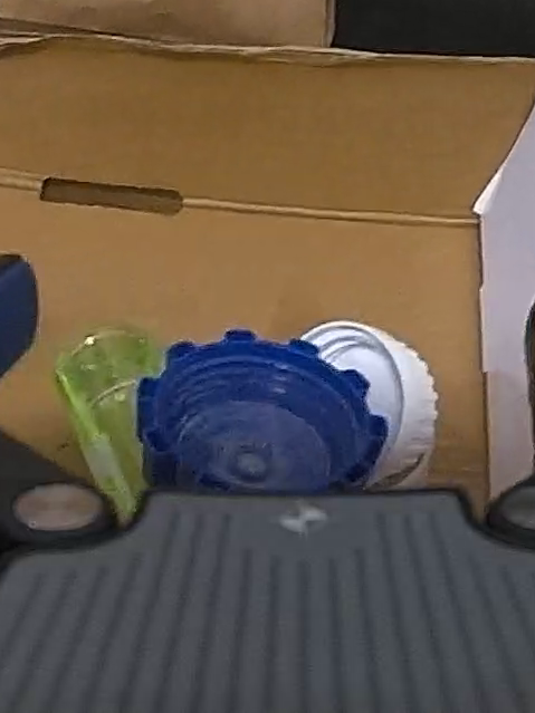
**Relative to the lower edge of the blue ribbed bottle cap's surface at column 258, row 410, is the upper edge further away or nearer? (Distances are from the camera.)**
further away

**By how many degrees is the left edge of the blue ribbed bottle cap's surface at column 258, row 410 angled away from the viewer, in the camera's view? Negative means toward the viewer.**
-6

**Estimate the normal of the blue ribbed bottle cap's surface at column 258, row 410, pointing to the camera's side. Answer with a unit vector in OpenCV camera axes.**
(0.08, -0.69, -0.72)

